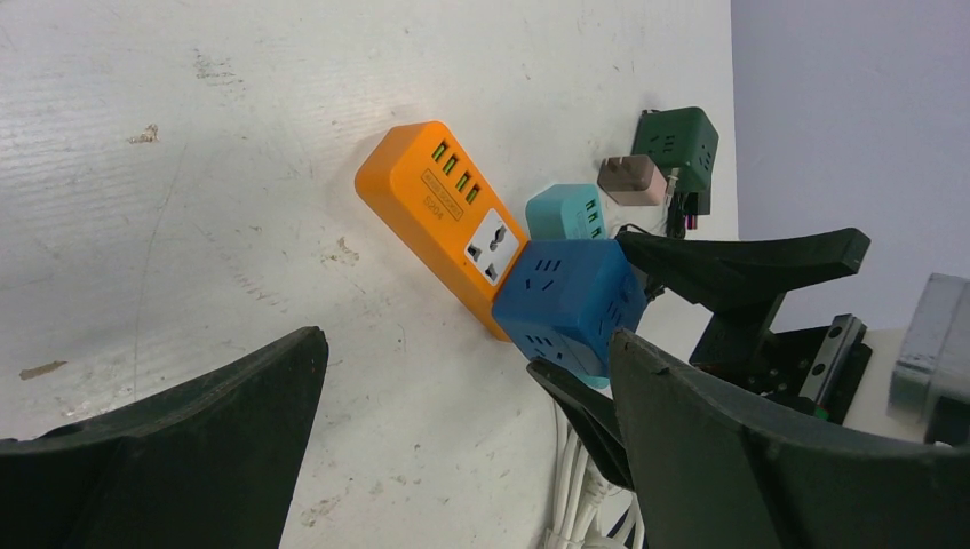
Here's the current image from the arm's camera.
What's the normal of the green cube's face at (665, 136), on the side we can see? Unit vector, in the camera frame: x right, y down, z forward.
(-0.59, -0.34, -0.73)

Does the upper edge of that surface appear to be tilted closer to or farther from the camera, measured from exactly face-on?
Farther.

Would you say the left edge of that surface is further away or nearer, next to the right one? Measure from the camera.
Further away.

